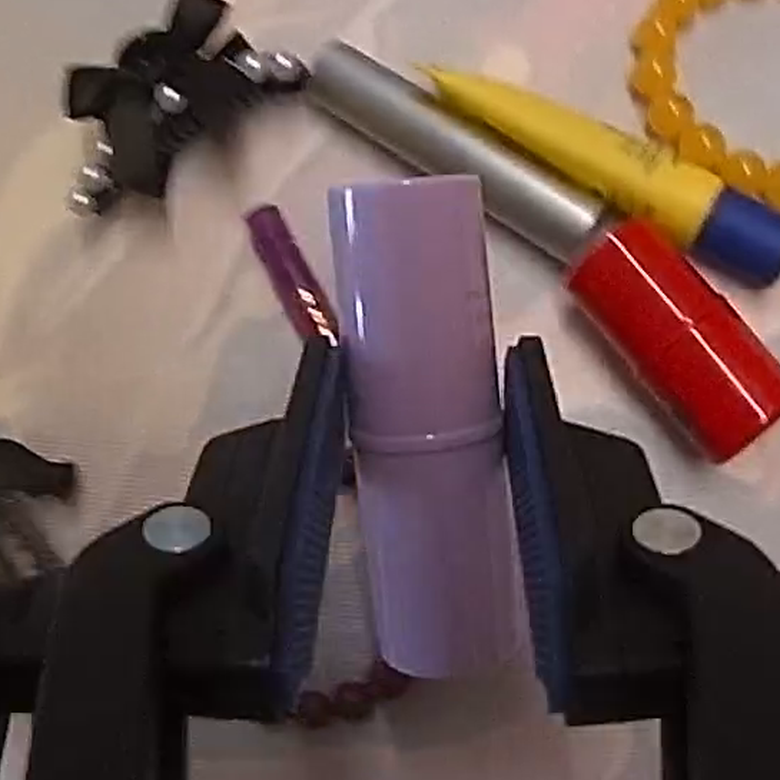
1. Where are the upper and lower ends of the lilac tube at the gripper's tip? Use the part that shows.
<397, 180> and <463, 675>
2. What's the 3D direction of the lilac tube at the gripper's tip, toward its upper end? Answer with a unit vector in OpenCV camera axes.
x=-0.13, y=-0.96, z=-0.26
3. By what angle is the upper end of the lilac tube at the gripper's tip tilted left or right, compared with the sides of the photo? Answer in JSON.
{"direction": "left", "degrees": 8}
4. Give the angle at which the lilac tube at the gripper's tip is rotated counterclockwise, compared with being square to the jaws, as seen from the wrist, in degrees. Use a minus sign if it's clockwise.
8
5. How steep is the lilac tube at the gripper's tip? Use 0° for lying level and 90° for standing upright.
24°
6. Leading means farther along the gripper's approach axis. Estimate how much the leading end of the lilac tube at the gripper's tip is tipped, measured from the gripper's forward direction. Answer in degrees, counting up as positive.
75
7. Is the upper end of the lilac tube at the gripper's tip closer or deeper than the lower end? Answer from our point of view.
Closer
